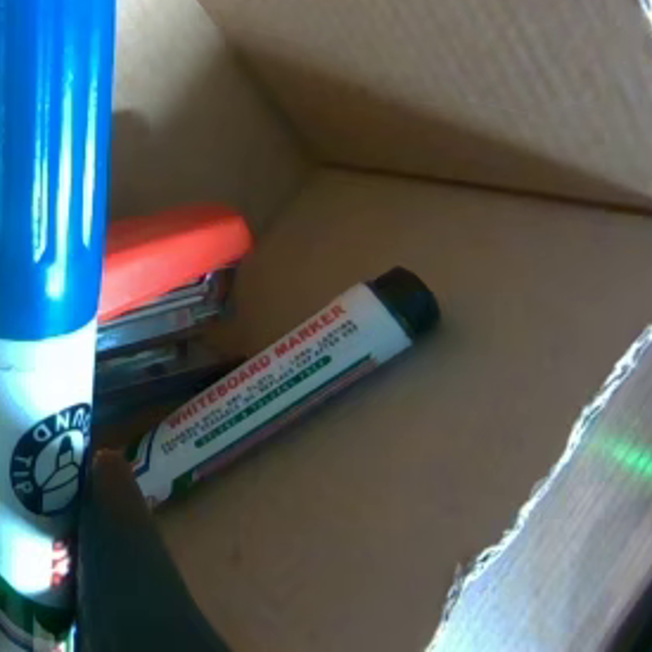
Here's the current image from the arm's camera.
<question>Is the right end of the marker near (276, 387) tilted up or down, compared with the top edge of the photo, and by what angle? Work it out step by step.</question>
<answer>Ends: right (428, 290); left (133, 477)
Result: up by 32 degrees</answer>
